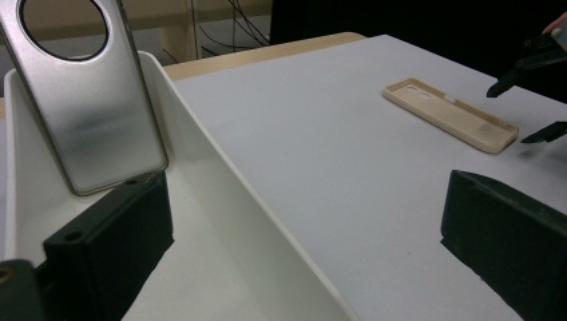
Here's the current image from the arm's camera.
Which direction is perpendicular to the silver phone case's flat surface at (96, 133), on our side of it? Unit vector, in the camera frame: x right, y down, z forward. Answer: x=0.53, y=0.23, z=-0.82
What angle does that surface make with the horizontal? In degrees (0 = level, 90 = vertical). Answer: 65°
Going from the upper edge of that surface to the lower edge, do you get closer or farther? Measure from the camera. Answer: farther
